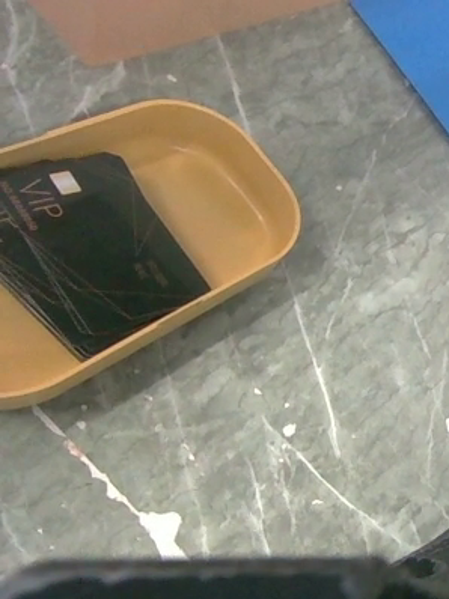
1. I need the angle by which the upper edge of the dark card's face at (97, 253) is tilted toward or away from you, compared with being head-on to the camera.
20 degrees away from me.
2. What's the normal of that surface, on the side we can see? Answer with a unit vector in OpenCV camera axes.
x=0.19, y=-0.29, z=-0.94
